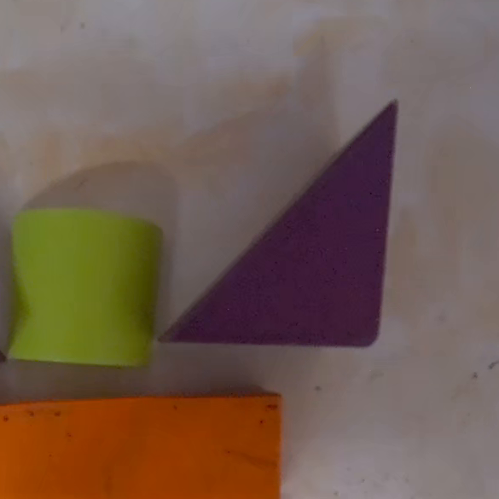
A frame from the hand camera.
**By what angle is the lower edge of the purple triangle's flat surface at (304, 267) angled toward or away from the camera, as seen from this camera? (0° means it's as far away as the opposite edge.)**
toward by 8°

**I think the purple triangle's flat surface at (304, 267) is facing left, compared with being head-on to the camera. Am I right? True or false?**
false

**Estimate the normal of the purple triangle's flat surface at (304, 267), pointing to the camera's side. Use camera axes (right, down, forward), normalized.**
(0.19, -0.16, -0.97)

